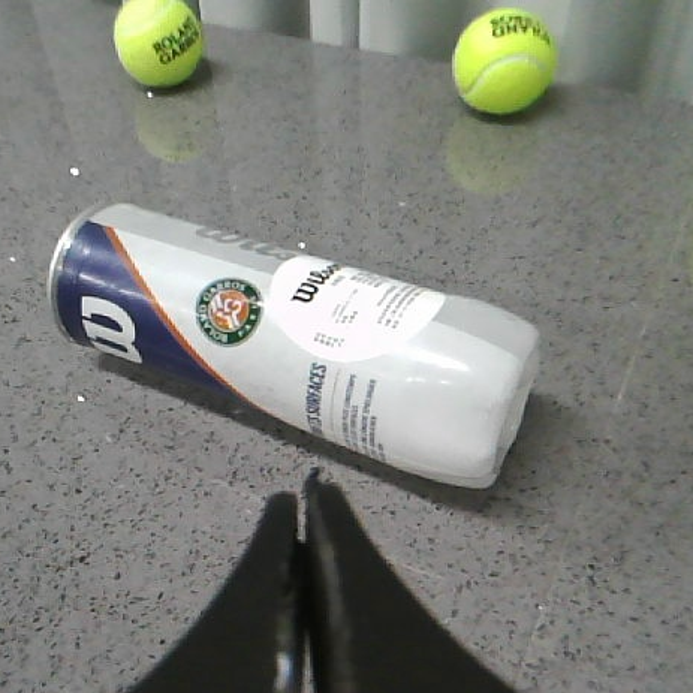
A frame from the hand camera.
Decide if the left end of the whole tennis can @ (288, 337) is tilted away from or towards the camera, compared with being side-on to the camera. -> away
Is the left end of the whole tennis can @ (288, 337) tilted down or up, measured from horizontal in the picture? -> up
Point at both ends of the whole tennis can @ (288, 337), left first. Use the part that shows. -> (54, 256) and (521, 419)
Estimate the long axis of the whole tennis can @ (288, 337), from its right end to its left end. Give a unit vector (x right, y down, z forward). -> x=-0.90, y=-0.31, z=0.30
